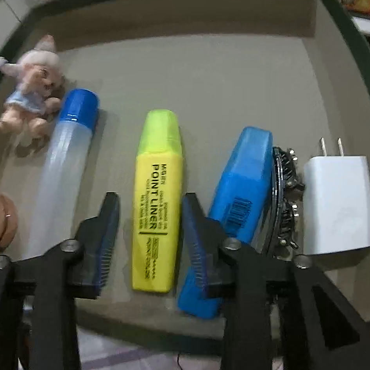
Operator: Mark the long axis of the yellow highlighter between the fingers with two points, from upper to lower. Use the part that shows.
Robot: (163, 109) and (150, 291)
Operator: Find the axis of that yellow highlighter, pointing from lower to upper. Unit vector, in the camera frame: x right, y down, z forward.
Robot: [0.03, -0.98, 0.18]
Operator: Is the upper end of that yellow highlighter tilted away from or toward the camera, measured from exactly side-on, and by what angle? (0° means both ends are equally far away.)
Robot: Away by 7°
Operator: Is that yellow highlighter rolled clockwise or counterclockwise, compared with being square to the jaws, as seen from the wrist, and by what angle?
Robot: Clockwise by 5°
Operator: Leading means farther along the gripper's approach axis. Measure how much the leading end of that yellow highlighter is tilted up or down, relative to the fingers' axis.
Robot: Up by 55°
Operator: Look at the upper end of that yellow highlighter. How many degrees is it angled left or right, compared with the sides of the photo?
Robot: Right by 4°
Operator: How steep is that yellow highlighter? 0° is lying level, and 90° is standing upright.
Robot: 6°
